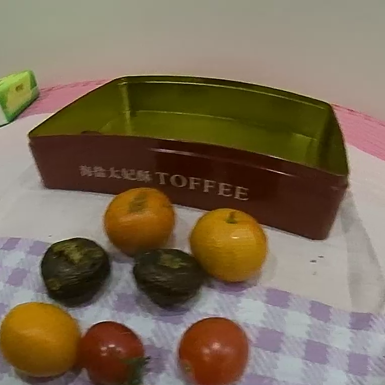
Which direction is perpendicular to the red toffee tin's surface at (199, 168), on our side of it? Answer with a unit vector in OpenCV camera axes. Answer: x=-0.30, y=0.51, z=-0.81
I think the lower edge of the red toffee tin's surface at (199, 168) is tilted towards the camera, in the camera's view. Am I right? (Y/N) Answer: N
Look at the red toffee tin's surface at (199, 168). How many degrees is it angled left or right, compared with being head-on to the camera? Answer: left by 18°
